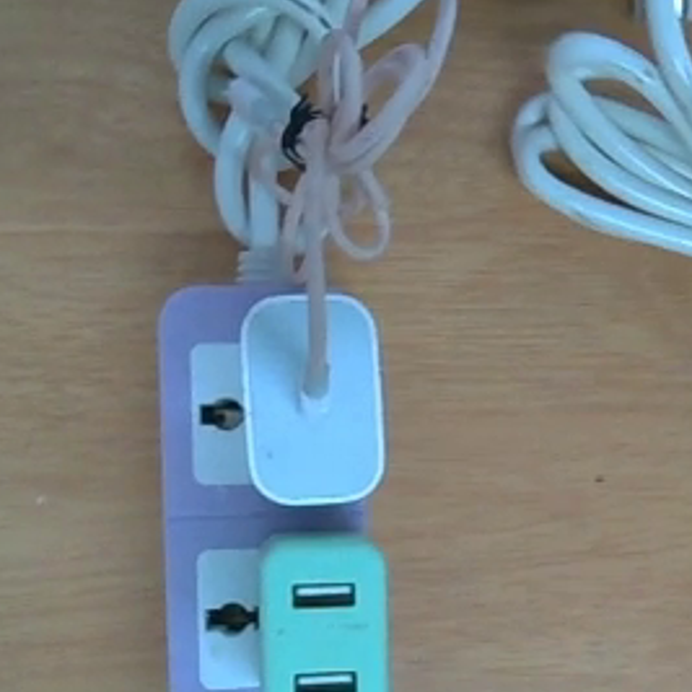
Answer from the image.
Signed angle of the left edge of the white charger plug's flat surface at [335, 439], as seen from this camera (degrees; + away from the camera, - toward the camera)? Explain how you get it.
Normal (right, down, forward): (0.03, -0.12, -0.99)
Result: -1
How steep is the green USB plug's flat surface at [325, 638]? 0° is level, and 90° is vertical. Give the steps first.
Normal (right, down, forward): (0.05, -0.16, -0.99)
Up: (0.06, -0.14, -0.99)
Result: 1 deg.
